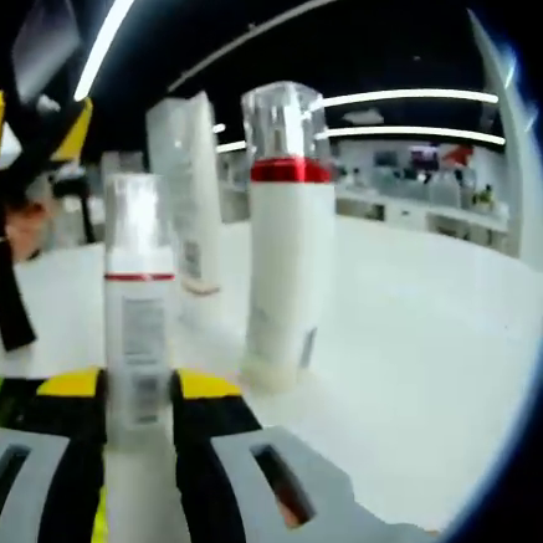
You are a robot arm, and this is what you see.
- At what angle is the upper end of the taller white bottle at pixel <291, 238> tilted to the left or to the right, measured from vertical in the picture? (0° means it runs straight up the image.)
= 2 degrees right.
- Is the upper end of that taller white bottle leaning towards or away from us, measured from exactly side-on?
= Towards.
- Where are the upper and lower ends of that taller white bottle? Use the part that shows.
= <278, 83> and <269, 392>
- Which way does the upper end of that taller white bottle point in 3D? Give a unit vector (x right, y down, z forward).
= (0.06, -0.96, -0.26)
